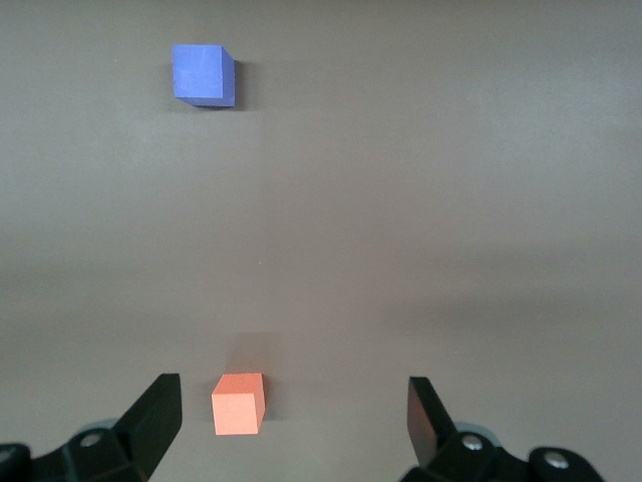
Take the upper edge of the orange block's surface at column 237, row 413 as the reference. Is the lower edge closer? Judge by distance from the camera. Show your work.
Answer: Normal (right, down, forward): [-0.02, 0.14, -0.99]
Result: no
